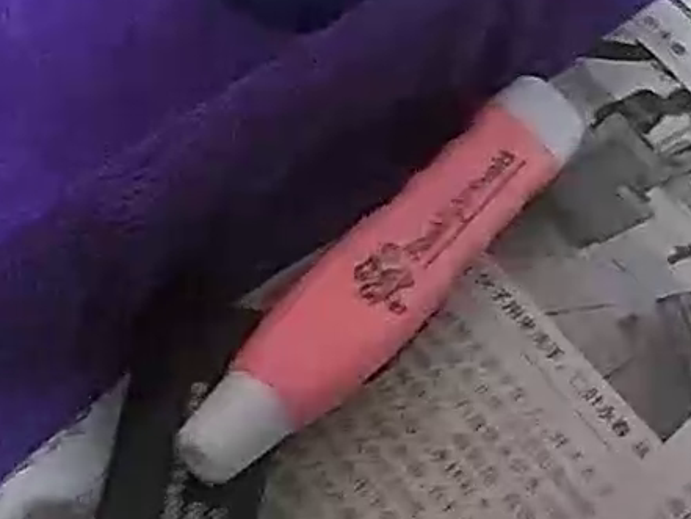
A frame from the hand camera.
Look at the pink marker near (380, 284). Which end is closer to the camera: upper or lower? The lower end
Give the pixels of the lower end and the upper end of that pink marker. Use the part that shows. (195, 474) and (560, 90)
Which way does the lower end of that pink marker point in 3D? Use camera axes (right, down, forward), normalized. (-0.60, 0.60, -0.53)
